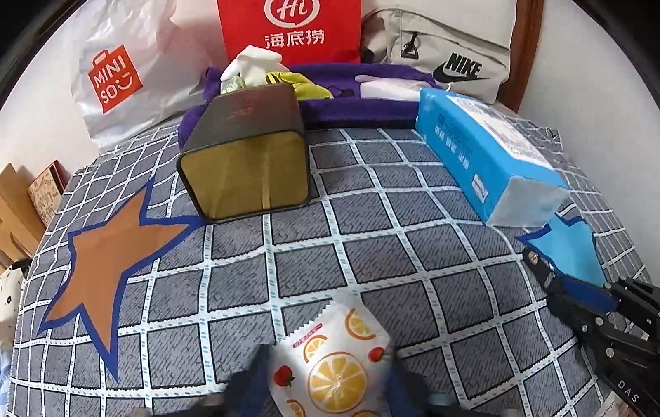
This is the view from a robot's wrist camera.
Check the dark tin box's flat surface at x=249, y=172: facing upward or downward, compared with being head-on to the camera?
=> down
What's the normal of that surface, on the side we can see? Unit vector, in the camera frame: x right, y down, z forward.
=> [0.17, 0.70, -0.69]
